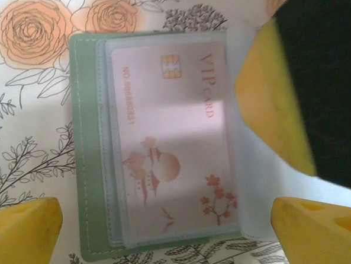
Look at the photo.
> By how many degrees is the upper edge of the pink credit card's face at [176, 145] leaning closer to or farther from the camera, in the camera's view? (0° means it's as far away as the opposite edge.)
Farther by 2°
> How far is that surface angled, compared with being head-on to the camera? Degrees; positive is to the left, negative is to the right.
-6
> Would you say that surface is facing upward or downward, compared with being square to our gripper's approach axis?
Up
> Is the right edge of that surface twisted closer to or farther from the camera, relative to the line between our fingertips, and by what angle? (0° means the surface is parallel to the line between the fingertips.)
Farther by 5°
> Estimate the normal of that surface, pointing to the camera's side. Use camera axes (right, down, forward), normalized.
[0.09, -0.09, -0.99]
